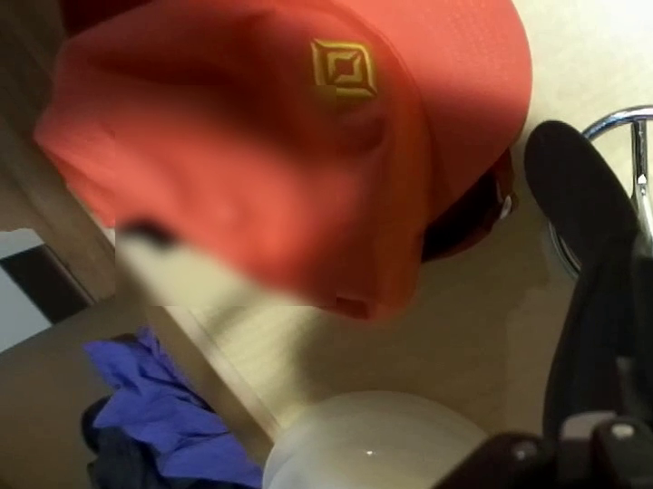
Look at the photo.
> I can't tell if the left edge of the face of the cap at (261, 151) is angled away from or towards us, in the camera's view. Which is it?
Away
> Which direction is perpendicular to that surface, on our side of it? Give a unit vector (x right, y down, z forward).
x=-0.28, y=-0.01, z=-0.96
